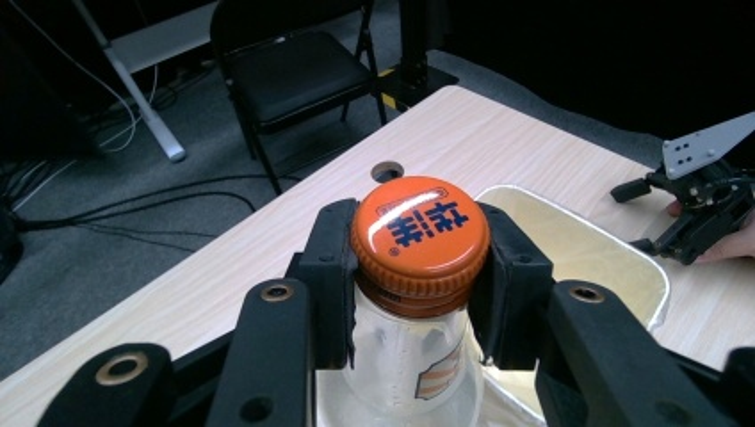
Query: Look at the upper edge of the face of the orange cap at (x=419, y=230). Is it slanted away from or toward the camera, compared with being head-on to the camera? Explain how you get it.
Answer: Normal (right, down, forward): (-0.03, -0.69, -0.72)
Result: away
